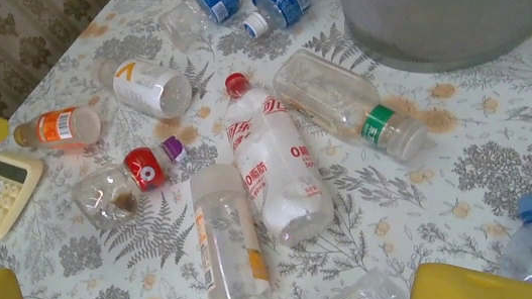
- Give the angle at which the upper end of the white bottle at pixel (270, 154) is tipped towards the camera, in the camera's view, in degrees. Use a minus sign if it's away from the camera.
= -39
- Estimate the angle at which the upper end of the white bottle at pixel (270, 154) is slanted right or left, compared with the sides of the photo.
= left by 23 deg
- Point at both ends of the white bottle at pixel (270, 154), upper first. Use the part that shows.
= (234, 73) and (307, 240)
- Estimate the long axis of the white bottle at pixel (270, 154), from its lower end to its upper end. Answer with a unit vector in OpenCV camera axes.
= (-0.31, -0.73, 0.61)
